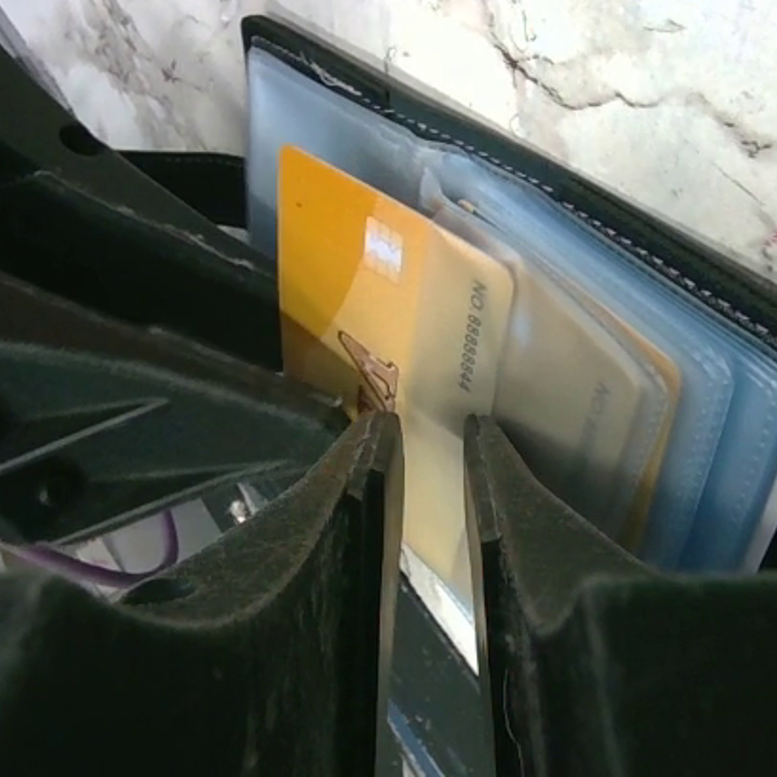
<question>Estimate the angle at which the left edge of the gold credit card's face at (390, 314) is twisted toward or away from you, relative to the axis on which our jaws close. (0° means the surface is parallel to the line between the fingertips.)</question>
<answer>38° away</answer>
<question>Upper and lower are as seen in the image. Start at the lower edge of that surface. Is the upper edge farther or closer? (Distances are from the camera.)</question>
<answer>Closer</answer>
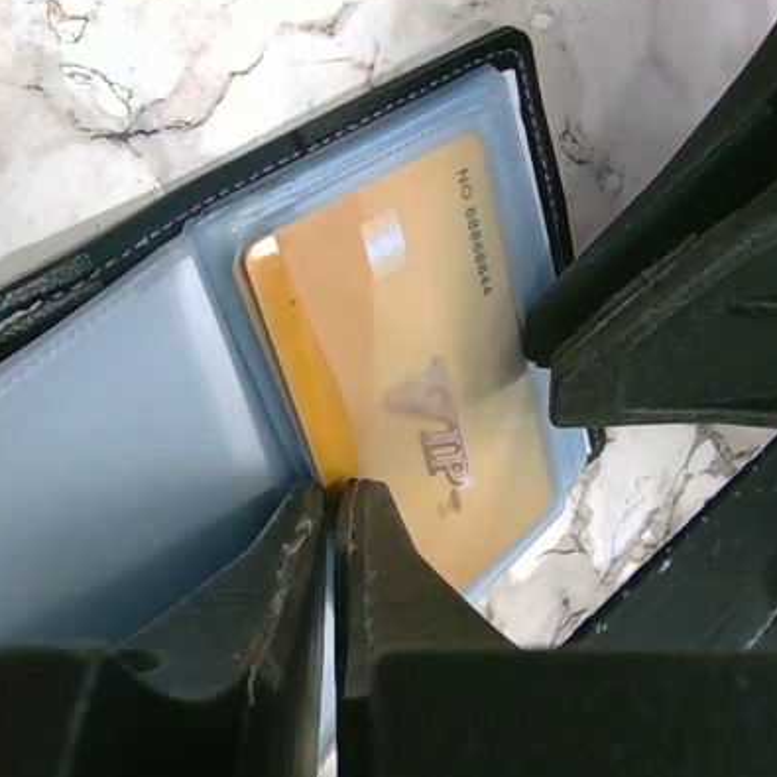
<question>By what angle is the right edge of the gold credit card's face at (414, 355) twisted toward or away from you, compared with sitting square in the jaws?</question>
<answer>41° away</answer>
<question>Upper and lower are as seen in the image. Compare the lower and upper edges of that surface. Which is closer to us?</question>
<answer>Upper</answer>
